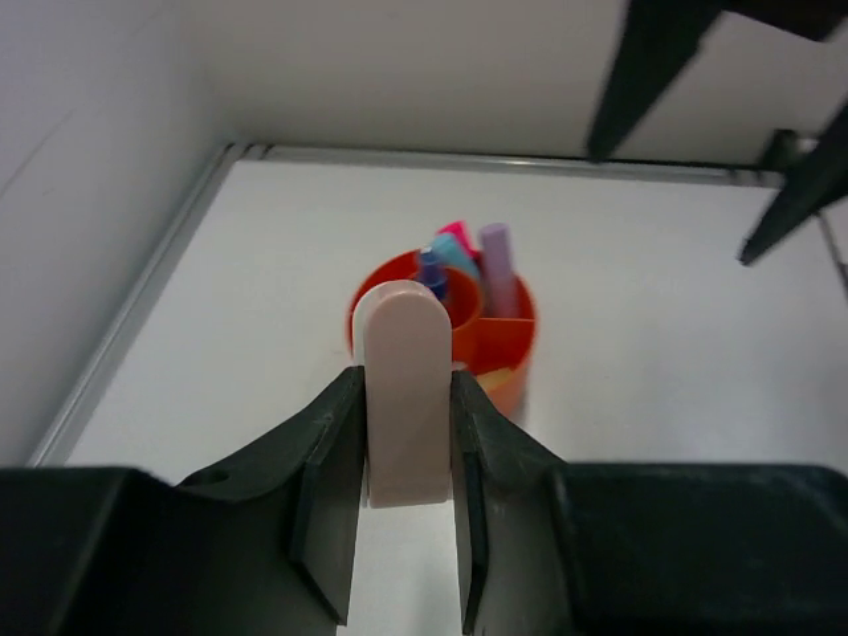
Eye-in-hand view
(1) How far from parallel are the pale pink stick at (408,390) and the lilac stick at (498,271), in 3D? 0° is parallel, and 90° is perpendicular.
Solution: 19°.
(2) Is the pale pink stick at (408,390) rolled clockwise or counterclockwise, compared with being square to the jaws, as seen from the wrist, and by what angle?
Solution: Counterclockwise by 2°.
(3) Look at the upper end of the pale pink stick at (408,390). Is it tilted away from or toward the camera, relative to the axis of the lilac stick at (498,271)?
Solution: Away.
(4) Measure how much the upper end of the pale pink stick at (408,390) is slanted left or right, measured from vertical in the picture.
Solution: Left by 2°.
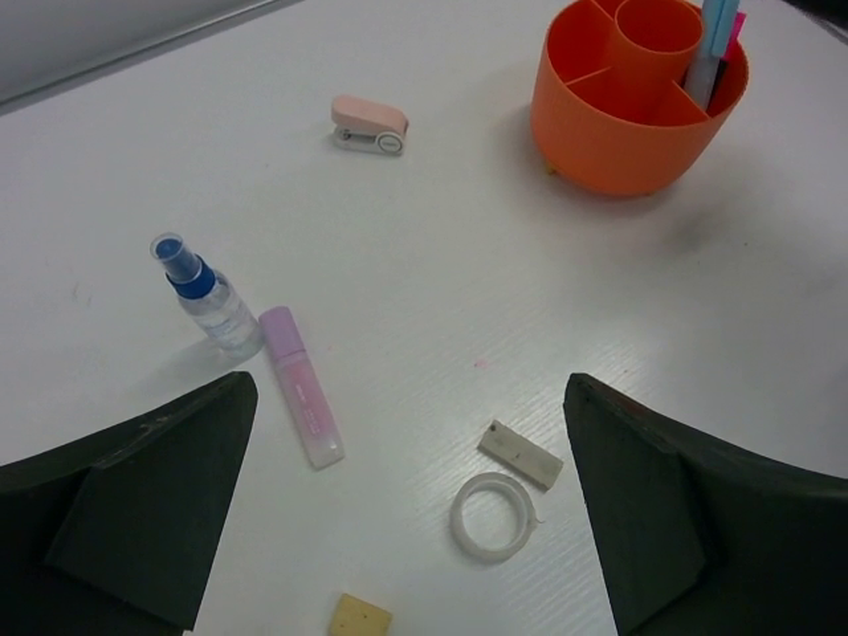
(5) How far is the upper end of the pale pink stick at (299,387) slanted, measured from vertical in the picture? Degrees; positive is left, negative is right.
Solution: 23
